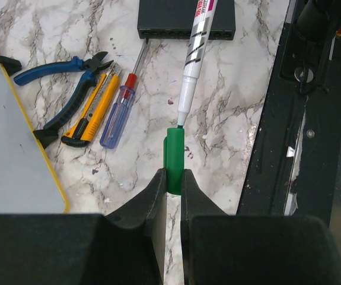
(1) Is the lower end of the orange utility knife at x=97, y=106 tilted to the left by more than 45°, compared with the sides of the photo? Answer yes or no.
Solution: No.
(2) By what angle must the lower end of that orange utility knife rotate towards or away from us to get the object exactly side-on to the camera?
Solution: Turn it 17° away from us.
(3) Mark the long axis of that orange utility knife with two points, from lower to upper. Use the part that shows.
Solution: x=75, y=148 and x=118, y=65
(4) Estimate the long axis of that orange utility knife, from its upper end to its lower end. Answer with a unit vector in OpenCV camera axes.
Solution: [-0.35, 0.90, -0.27]
